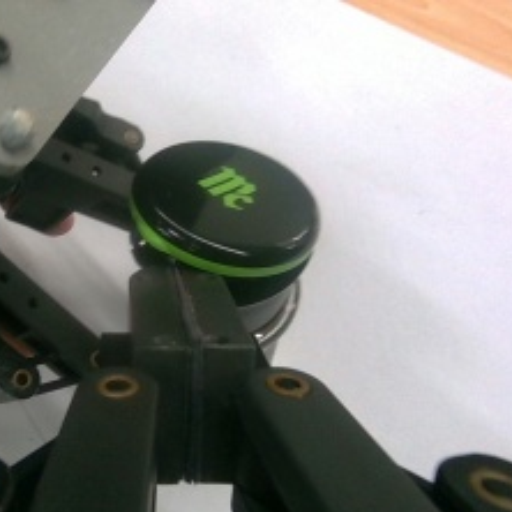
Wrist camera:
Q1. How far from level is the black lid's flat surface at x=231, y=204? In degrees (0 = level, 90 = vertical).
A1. 9 degrees.

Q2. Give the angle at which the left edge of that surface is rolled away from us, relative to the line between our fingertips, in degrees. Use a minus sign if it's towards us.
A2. 2

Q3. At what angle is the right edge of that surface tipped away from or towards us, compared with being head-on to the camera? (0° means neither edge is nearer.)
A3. Away from us by 10 degrees.

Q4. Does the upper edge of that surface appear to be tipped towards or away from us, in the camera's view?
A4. Away from us.

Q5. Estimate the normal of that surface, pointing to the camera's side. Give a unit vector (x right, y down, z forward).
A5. x=0.16, y=-0.66, z=-0.74

